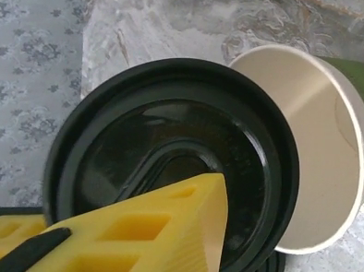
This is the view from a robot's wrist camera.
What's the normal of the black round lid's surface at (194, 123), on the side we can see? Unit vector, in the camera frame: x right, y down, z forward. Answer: (-0.26, 0.14, -0.96)
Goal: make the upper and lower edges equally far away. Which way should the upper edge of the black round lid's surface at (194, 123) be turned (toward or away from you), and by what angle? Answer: turn it away from me by 6°
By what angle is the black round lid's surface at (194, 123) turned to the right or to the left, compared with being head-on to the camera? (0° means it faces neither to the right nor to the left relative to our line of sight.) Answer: to the left by 13°
